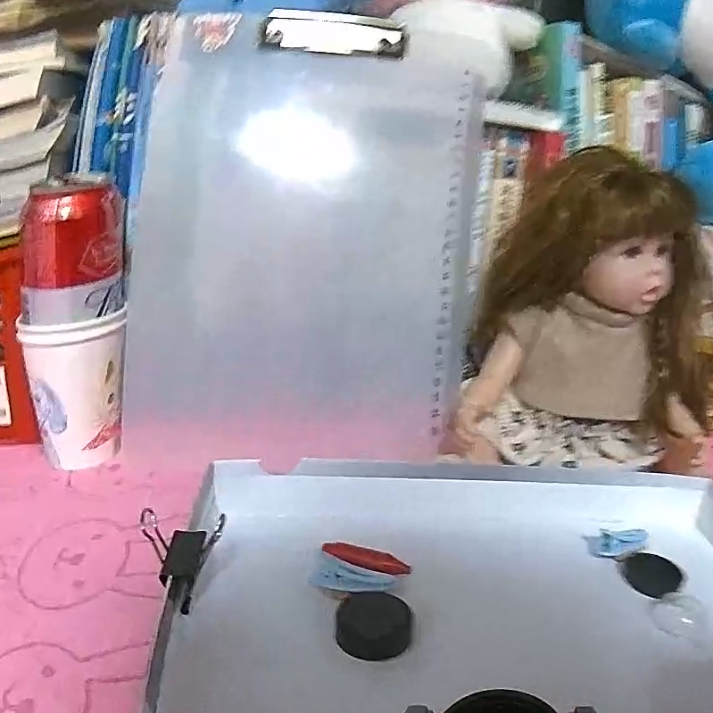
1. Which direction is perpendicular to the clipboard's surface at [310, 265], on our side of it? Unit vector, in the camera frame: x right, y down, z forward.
x=0.09, y=-0.04, z=-1.00
